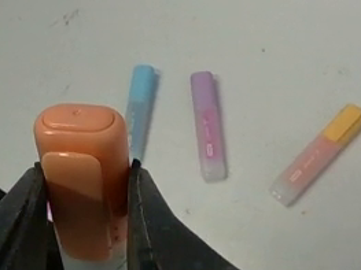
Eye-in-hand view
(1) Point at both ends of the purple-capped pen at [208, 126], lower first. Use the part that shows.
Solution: [215, 180] and [201, 71]
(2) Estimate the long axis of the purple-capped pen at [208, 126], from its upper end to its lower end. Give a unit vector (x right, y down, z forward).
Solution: [0.10, 0.93, -0.35]
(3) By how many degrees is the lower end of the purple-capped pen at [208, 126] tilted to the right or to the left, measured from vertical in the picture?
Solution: 8 degrees to the right
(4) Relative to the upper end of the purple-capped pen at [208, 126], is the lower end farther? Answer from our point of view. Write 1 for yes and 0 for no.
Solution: 0
